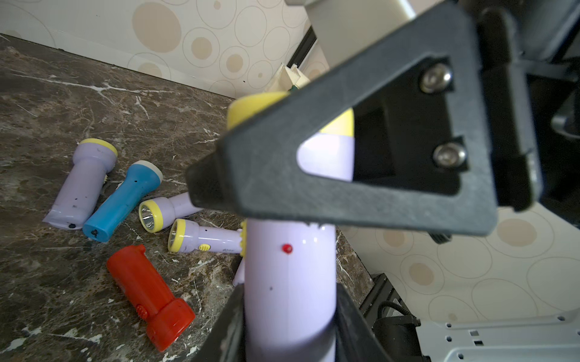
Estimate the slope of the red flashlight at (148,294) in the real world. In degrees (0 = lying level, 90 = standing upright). 4 degrees
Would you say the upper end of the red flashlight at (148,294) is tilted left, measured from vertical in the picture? yep
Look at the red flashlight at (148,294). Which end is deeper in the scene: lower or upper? upper
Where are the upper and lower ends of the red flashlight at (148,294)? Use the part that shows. (117,251) and (178,336)
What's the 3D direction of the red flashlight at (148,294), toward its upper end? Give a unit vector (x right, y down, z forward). (-0.71, -0.69, 0.15)
